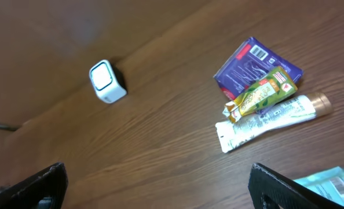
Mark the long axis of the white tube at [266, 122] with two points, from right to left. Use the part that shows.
[327, 98] and [218, 140]

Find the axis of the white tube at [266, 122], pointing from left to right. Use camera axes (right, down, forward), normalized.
[0.81, -0.44, -0.39]

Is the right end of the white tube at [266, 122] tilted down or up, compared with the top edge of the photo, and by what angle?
Up by 21°

